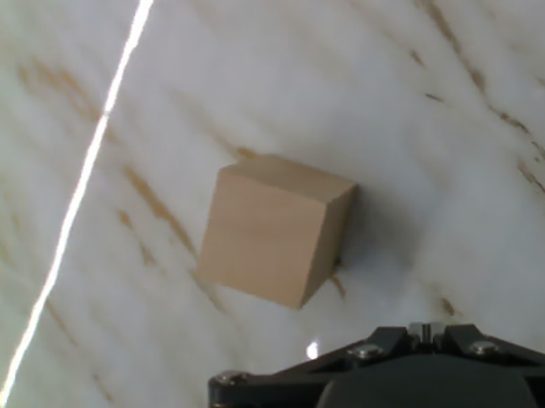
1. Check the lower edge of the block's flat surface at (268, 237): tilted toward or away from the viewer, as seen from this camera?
away from the viewer
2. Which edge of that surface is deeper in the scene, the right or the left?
the left edge
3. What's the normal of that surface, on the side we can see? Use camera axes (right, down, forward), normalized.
[-0.35, 0.20, -0.91]
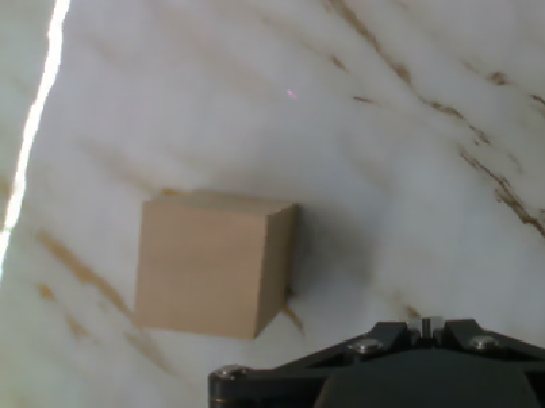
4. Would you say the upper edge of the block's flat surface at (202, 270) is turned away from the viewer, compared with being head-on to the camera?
no
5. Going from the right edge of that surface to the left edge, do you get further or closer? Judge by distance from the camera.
further
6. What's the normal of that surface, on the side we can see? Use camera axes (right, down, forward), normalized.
[-0.24, 0.12, -0.96]
